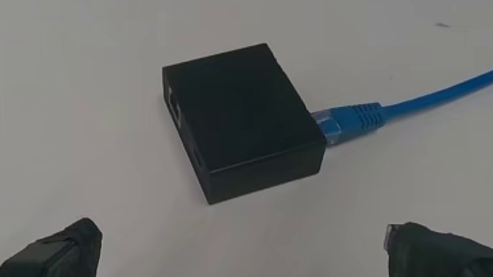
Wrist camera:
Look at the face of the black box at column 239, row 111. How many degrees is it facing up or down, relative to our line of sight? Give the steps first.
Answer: Normal (right, down, forward): [0.03, -0.63, -0.77]
Result: up by 42 degrees
